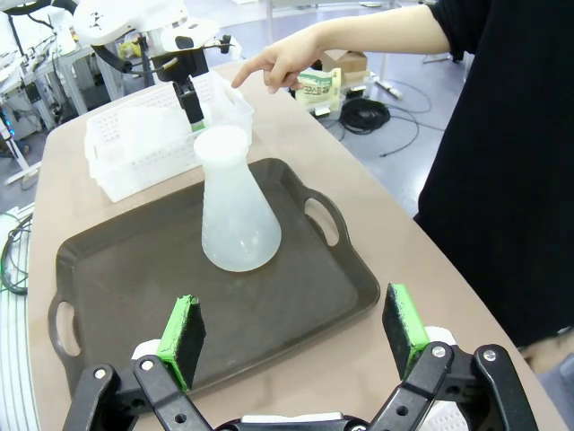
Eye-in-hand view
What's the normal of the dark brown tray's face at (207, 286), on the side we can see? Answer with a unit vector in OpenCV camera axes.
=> [-0.04, -0.63, -0.77]
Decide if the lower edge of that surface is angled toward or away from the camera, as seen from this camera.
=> Toward
